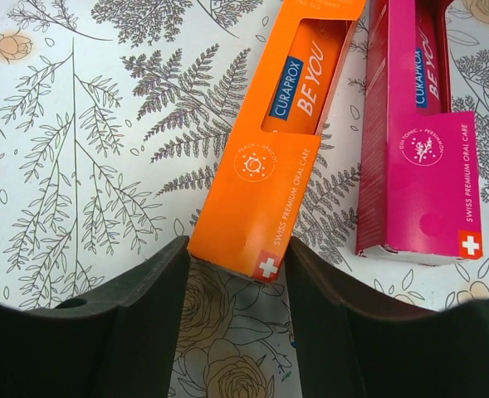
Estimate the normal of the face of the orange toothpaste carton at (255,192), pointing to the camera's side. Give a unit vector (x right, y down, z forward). [-0.15, -0.28, -0.95]
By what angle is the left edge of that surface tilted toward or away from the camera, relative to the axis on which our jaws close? 9° away
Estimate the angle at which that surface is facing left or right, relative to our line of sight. 7° left
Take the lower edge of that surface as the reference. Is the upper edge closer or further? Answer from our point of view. Further
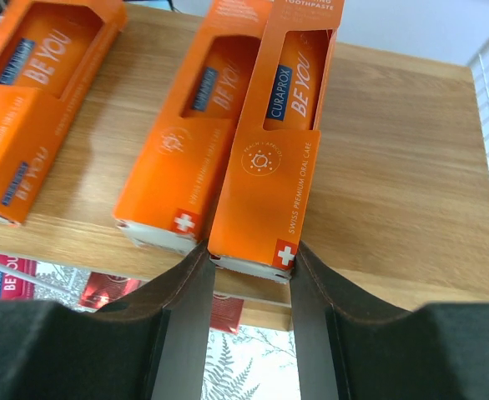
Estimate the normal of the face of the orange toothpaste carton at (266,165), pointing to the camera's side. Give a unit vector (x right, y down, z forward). [-0.03, -0.35, -0.94]
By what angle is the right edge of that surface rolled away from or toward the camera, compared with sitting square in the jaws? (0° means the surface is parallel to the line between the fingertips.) 1° away
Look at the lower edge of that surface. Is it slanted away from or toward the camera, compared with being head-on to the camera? Toward
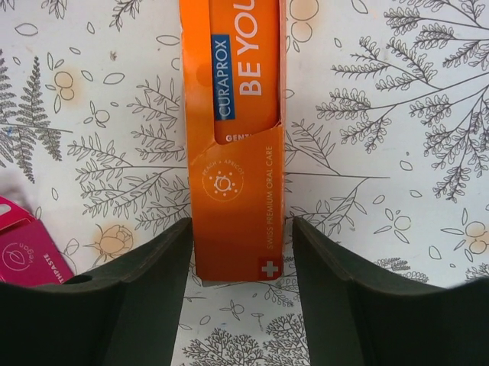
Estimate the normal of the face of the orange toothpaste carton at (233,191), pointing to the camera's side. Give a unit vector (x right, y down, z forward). [0.00, 0.23, -0.97]
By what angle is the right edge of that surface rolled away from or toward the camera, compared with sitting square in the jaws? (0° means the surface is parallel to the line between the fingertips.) 1° away
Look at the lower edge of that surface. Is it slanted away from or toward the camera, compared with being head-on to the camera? Away
